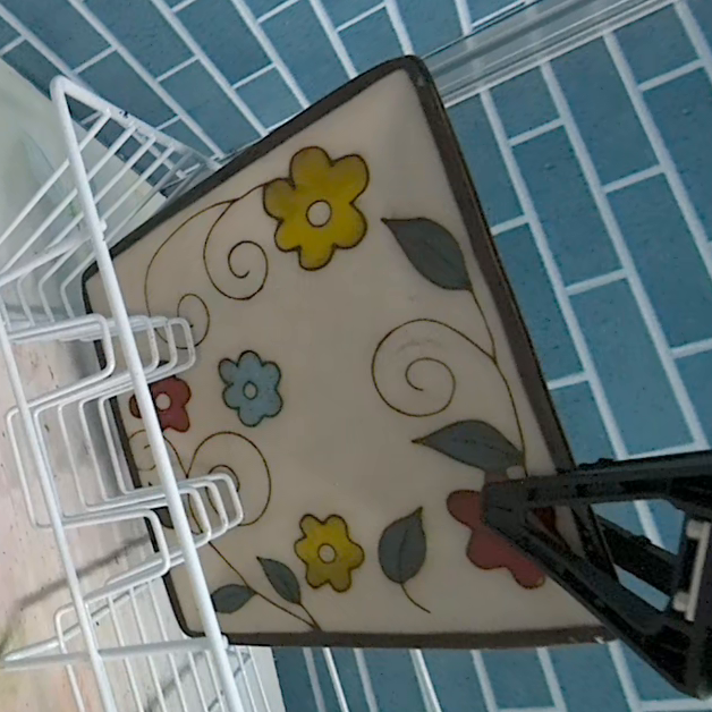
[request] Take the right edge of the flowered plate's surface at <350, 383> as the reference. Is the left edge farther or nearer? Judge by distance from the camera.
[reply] farther
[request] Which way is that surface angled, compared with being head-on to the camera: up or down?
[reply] down
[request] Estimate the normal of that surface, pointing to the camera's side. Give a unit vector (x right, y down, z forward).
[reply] [-0.37, 0.15, -0.92]
